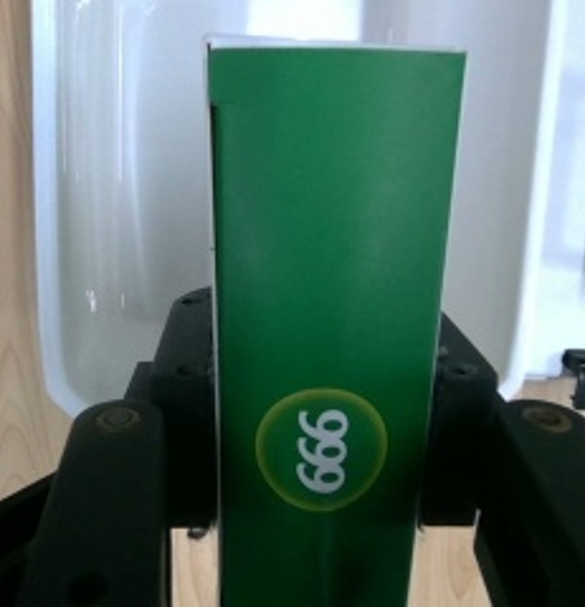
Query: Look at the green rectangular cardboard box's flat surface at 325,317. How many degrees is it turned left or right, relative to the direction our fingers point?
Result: 0°
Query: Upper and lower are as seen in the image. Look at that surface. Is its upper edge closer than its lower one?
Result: yep
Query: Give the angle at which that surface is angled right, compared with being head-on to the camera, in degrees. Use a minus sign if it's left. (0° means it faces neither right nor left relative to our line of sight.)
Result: 8
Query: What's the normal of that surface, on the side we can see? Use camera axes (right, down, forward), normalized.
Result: (0.08, 0.28, -0.96)
